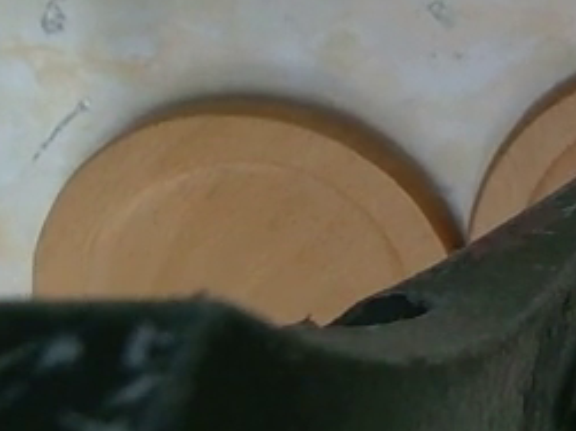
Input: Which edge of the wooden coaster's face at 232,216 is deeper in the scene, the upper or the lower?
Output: lower
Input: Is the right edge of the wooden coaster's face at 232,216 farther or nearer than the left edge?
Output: nearer
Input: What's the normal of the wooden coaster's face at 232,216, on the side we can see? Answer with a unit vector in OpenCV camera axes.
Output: x=-0.44, y=0.41, z=-0.80
